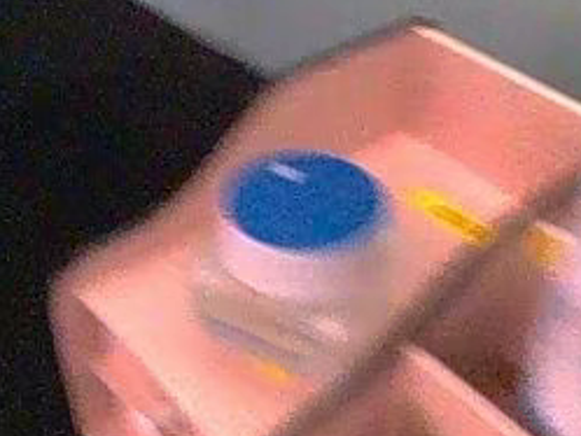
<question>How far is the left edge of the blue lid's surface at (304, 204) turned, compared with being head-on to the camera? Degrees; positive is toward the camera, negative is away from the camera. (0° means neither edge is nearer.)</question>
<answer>-1</answer>
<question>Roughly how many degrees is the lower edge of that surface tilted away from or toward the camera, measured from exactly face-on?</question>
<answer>51° toward.</answer>
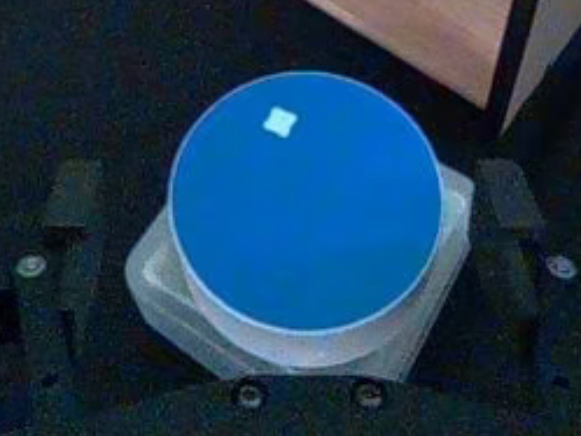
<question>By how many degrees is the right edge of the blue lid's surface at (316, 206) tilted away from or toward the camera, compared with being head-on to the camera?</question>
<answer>2° toward.</answer>
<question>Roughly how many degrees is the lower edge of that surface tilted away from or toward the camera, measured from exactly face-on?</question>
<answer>23° toward.</answer>
